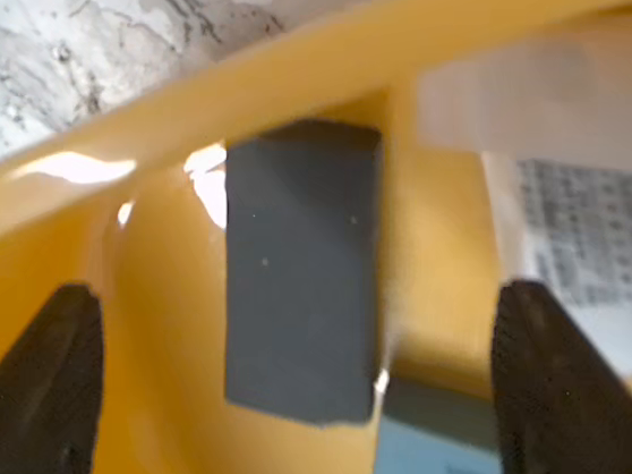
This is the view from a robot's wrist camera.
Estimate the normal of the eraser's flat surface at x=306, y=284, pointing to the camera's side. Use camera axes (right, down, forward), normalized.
x=-0.18, y=0.50, z=-0.84
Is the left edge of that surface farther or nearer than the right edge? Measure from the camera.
farther
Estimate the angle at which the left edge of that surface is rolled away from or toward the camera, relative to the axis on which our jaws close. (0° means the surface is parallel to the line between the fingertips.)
away from the camera by 13°
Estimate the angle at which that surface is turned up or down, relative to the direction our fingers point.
up by 18°
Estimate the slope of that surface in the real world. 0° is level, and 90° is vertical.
2°
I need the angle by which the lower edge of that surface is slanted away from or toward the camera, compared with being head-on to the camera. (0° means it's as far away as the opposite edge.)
away from the camera by 34°
